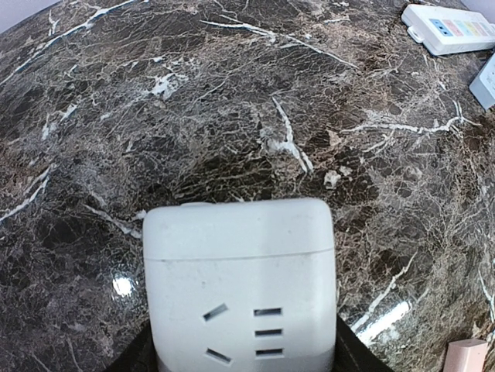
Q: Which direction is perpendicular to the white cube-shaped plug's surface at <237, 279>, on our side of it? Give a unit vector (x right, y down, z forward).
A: [0.00, -0.13, -0.99]
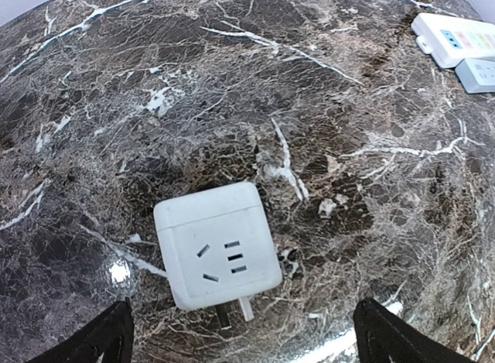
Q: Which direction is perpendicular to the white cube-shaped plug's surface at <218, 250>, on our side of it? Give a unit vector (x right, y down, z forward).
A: [0.11, -0.25, -0.96]
